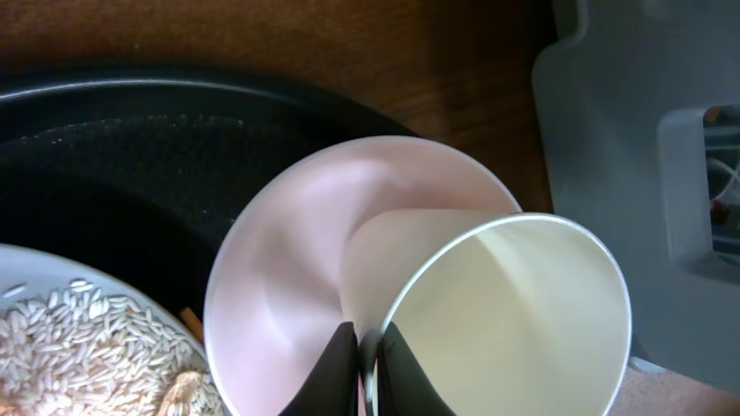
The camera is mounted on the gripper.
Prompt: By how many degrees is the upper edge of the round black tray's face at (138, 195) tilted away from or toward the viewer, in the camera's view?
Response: toward the viewer by 6 deg

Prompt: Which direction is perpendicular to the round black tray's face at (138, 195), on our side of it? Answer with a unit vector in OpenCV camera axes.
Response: [0.26, 0.14, -0.95]

